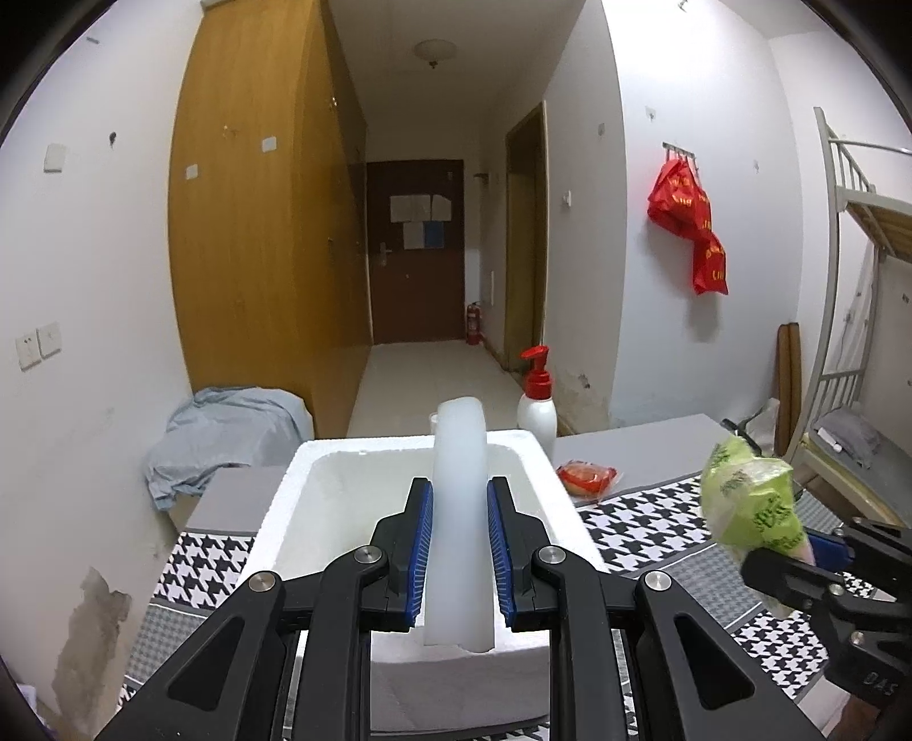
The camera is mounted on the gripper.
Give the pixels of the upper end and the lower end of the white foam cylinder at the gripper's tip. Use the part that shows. x=459, y=397 and x=463, y=653
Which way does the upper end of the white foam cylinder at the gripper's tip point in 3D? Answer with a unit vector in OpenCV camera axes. (-0.01, -0.67, 0.74)
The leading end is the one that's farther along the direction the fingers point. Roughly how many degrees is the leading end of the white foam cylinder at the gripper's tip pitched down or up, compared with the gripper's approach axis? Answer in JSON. {"direction": "up", "degrees": 31}
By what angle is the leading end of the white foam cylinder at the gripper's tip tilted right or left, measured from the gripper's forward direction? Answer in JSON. {"direction": "none", "degrees": 0}
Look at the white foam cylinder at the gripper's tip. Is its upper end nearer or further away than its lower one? Further away
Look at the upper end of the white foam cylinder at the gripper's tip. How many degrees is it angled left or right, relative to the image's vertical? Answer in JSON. {"direction": "left", "degrees": 1}
